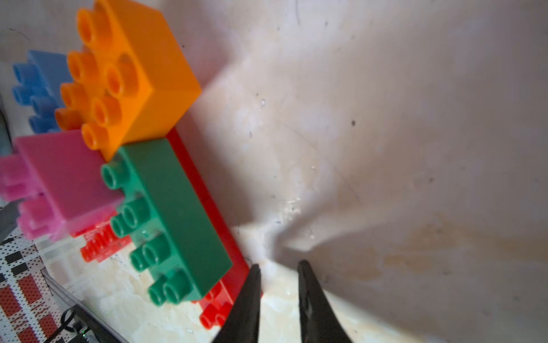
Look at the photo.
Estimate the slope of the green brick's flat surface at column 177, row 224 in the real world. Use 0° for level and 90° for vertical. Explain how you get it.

Normal (right, down, forward): x=0.67, y=-0.34, z=-0.67
Up: x=-0.45, y=0.30, z=-0.84
Result: 81 deg

